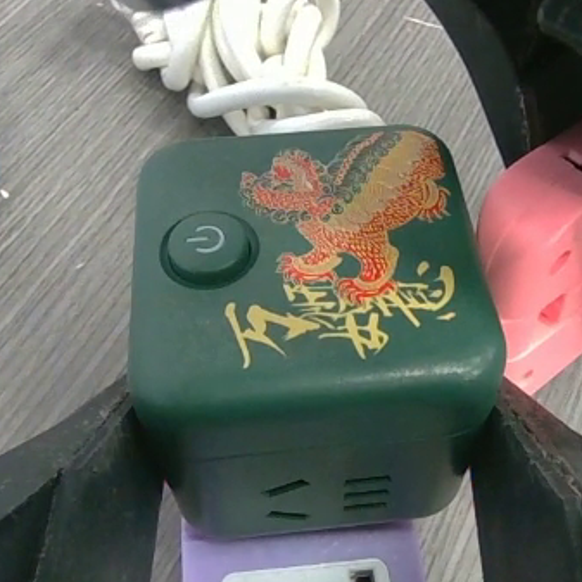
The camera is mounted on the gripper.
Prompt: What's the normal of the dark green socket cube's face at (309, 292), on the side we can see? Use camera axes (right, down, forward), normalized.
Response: x=-0.07, y=-0.54, z=-0.84

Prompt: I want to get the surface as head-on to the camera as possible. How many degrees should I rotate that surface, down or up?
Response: Turn it 33 deg down

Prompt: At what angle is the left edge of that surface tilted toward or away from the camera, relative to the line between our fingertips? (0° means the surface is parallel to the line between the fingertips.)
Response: 2 deg away from the camera

